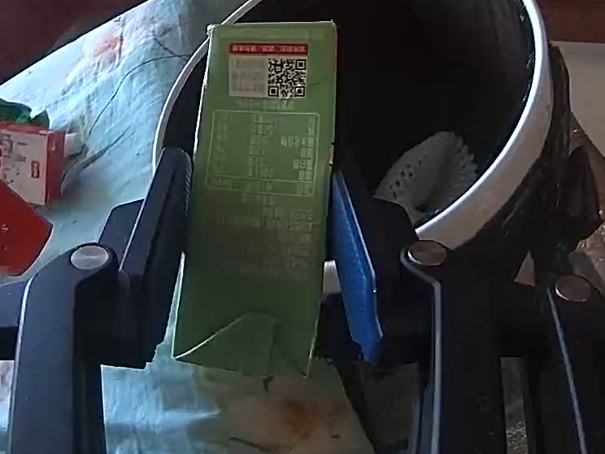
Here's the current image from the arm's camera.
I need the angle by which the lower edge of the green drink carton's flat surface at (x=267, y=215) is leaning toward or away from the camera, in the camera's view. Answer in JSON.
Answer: {"direction": "toward", "degrees": 1}
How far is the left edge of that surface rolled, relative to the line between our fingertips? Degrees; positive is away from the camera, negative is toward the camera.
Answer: 9
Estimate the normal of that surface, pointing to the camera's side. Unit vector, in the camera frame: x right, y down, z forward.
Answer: [-0.06, 0.01, -1.00]
